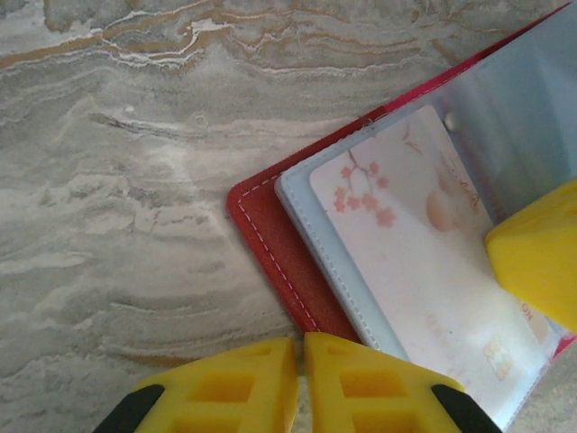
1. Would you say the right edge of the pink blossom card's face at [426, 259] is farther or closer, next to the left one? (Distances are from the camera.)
farther
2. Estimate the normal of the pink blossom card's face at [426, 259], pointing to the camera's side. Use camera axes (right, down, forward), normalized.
x=0.38, y=-0.17, z=-0.91
